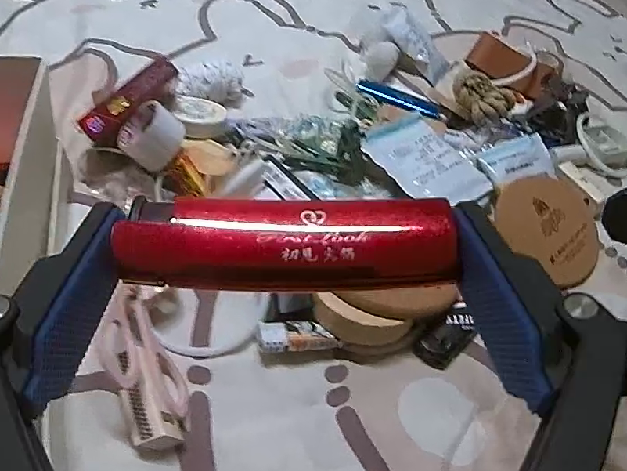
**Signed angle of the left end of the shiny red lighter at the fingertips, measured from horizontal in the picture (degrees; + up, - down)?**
0

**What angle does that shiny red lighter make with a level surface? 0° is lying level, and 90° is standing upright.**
4 degrees

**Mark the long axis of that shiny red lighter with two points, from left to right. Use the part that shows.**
(111, 238) and (457, 241)

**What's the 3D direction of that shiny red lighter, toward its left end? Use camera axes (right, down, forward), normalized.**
x=-1.00, y=0.00, z=-0.04

